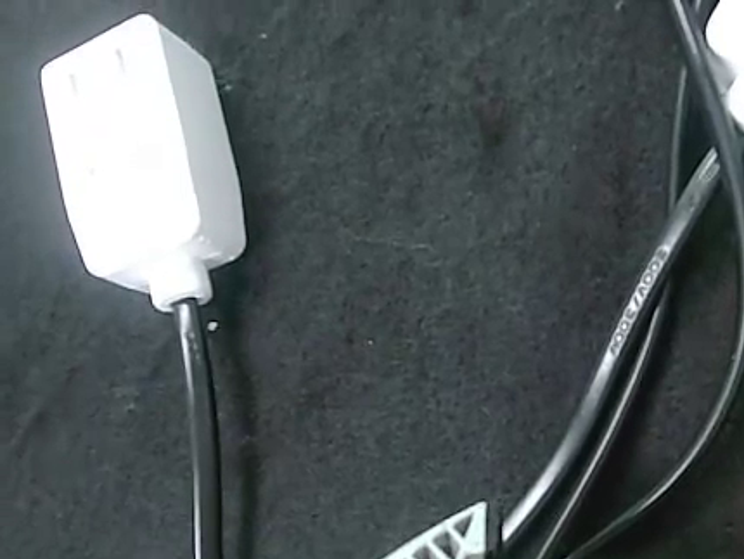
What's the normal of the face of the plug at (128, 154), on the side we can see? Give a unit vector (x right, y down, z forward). (-0.37, -0.20, -0.91)
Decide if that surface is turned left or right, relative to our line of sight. left
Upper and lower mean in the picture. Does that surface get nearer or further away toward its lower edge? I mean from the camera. nearer
